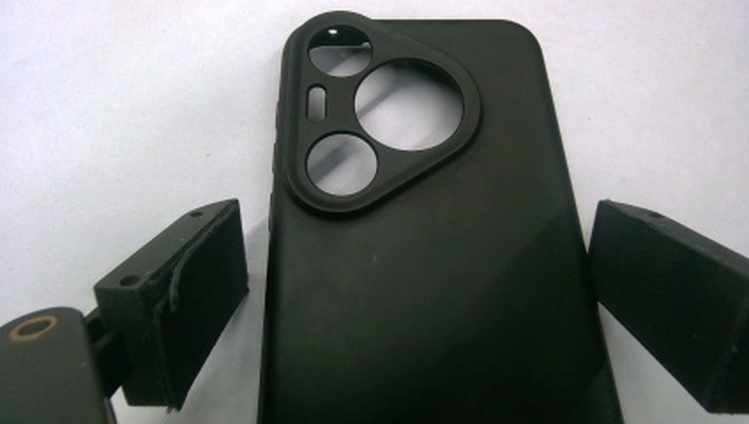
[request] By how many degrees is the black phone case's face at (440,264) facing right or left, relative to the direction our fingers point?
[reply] right by 1 degree
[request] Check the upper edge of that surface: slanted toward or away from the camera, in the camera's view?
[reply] away
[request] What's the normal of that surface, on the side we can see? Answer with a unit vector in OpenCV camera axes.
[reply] (0.02, -0.34, -0.94)
